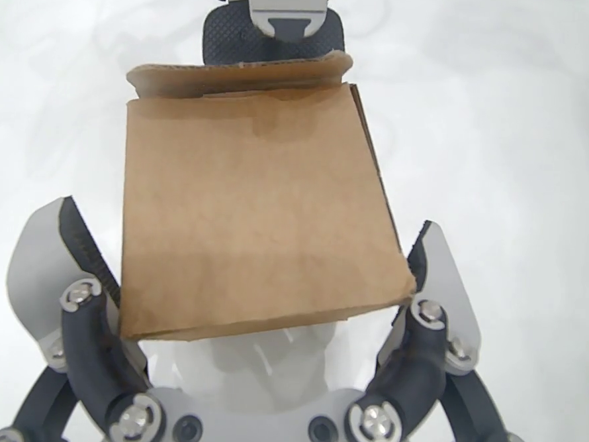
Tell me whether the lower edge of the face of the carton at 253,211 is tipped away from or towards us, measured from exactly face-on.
towards
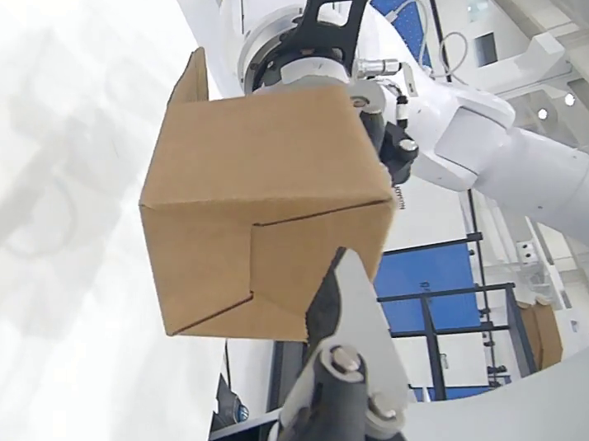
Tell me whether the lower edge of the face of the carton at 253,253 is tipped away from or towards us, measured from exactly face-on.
away
